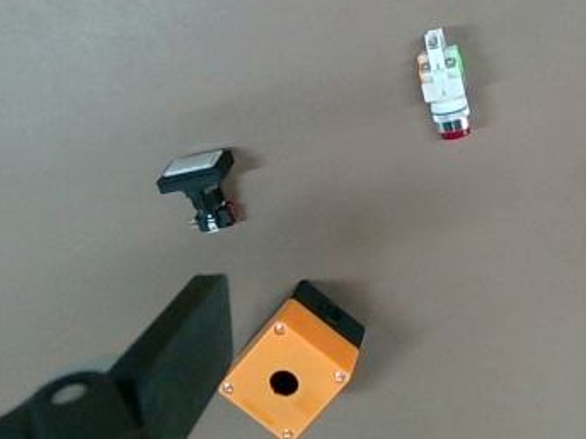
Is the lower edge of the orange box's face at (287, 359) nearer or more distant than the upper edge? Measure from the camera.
more distant
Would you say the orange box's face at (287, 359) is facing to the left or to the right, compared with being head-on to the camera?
left
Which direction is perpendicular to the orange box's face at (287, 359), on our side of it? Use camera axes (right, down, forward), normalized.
x=-0.29, y=0.37, z=-0.88
